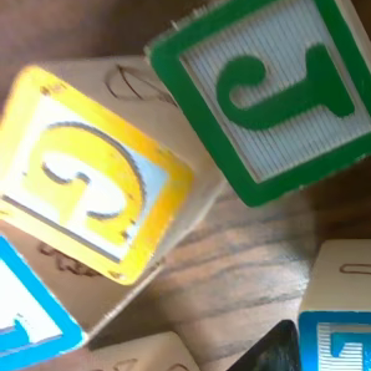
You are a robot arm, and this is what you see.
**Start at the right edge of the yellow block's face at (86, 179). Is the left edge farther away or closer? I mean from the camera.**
farther away

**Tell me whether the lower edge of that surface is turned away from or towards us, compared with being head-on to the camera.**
away

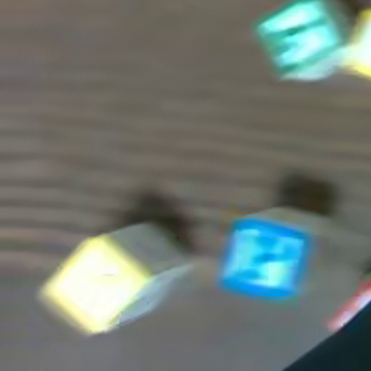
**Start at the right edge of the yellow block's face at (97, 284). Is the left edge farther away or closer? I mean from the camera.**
farther away

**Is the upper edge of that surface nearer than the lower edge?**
yes

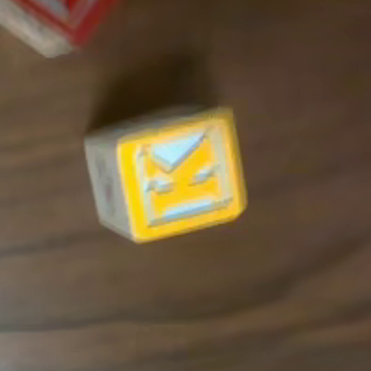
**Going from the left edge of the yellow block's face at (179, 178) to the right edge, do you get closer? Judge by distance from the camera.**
no

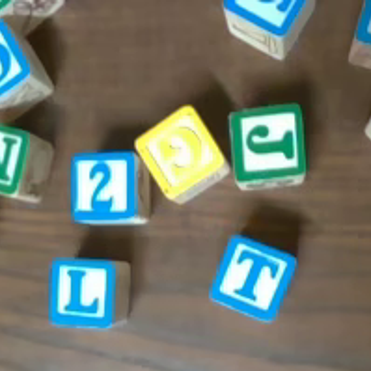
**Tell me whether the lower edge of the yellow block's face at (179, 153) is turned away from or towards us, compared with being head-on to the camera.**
towards

